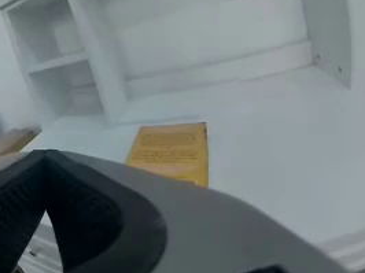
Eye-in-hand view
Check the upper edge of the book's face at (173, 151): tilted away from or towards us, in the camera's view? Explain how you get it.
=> Normal (right, down, forward): x=-0.13, y=-0.81, z=-0.57
Result: Away from us
